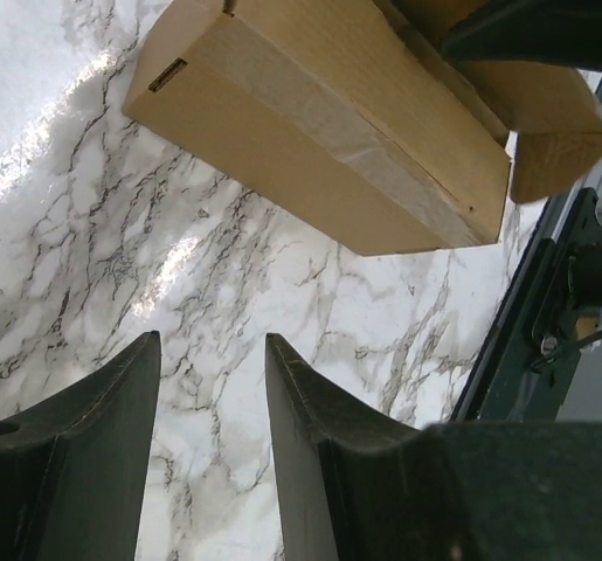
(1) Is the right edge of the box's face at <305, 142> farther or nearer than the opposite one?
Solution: Nearer.
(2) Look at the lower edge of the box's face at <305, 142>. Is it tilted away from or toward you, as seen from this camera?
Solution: Away.
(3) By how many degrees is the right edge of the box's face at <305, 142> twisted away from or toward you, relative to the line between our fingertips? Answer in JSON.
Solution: {"direction": "toward", "degrees": 17}
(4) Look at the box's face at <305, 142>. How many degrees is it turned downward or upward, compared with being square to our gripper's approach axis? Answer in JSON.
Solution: {"direction": "down", "degrees": 27}
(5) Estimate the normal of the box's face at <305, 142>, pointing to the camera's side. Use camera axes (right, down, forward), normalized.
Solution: (-0.25, 0.93, -0.27)
